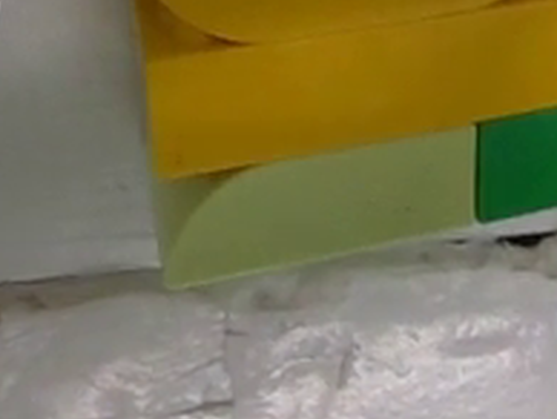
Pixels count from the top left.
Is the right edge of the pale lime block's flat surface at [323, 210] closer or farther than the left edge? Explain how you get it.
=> Normal (right, down, forward): [0.19, 0.67, -0.72]
Result: farther
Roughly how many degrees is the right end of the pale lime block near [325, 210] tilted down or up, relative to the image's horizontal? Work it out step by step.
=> Ends: right [485, 173]; left [159, 247]
Result: up by 13 degrees
